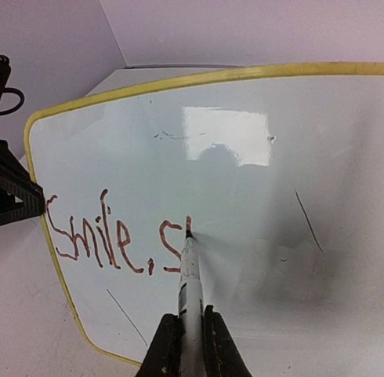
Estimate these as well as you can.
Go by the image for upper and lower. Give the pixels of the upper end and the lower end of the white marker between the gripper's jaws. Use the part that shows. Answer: (x=188, y=231) and (x=193, y=376)
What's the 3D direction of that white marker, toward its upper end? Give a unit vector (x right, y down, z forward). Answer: (-0.02, -0.26, 0.96)
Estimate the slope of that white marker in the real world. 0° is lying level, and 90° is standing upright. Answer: 32°.
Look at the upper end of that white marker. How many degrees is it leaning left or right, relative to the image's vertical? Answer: 2° left.
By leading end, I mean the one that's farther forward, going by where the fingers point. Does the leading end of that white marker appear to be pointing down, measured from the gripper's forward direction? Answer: Yes.
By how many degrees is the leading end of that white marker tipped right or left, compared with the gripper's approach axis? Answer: 1° left.
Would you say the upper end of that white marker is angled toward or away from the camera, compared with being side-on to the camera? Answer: Away.
